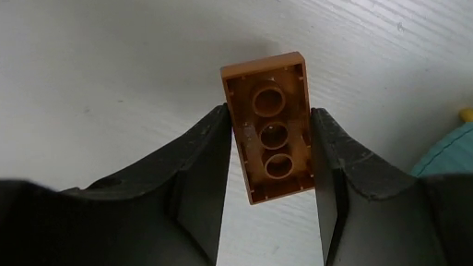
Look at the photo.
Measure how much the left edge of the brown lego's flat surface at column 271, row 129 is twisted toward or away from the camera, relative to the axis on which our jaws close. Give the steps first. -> Normal (right, down, forward): x=0.03, y=0.47, z=-0.88
Line between the fingertips: x=0.99, y=0.00, z=-0.13
Result: toward the camera by 9°
